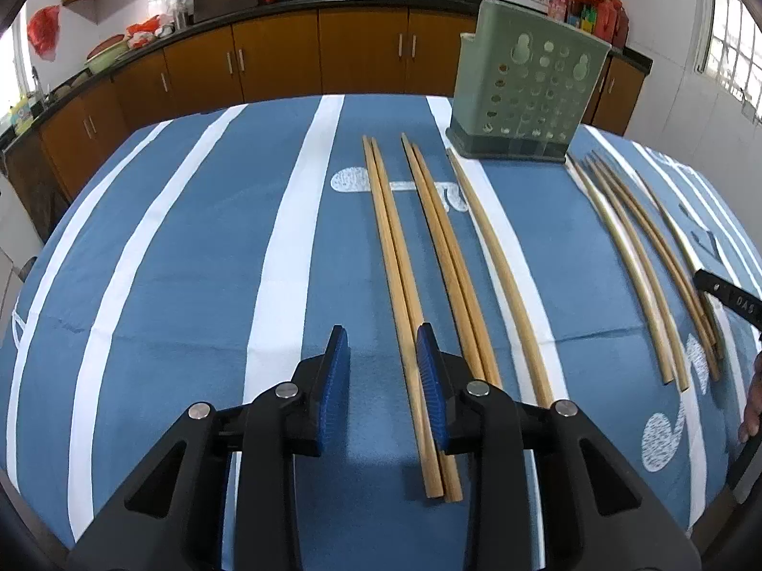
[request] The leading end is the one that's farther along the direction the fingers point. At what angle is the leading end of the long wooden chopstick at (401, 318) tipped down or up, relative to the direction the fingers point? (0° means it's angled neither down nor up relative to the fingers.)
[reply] 36° up
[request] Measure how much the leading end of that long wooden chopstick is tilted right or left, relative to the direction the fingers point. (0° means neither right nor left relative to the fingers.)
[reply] 9° left
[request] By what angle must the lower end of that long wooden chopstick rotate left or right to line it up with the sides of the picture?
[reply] Turn it 11° left
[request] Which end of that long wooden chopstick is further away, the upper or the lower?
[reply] Upper
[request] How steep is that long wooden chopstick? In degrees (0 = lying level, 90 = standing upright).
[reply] 0°
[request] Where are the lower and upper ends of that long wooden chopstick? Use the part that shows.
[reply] (434, 497) and (365, 136)
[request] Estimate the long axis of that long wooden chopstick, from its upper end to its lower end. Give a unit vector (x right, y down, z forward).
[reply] (0.13, 0.83, -0.55)
